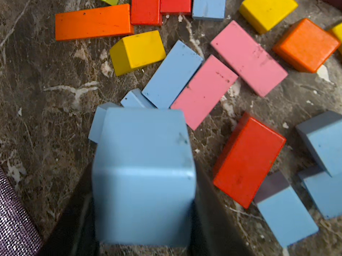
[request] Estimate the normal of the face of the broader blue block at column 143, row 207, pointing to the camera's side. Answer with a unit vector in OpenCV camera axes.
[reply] [0.08, 0.57, -0.81]
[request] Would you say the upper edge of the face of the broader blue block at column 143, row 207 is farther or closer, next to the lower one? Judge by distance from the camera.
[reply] closer
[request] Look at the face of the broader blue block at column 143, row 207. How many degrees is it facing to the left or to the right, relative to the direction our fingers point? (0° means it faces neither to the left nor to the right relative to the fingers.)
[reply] left by 2°
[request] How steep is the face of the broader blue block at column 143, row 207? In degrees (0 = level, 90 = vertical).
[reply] 27°
